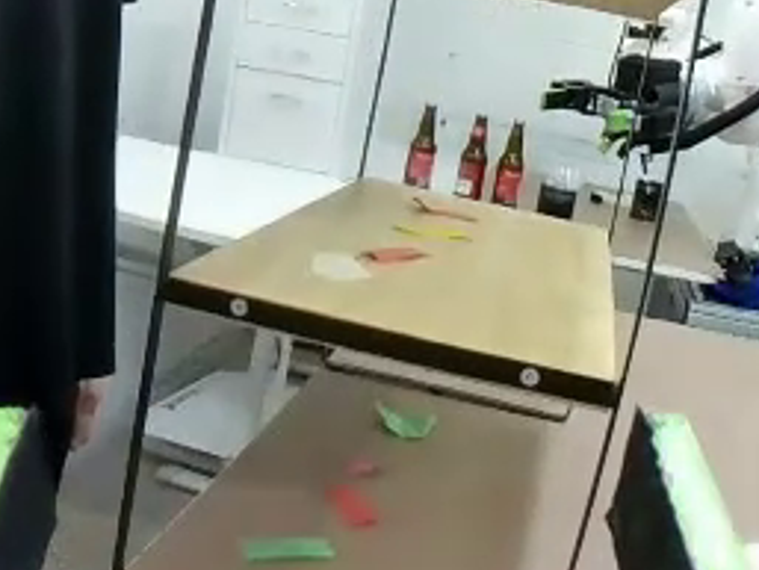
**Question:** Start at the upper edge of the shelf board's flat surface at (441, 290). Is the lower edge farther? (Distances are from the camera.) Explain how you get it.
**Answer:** Normal (right, down, forward): [0.20, -0.95, -0.25]
Result: Nope.

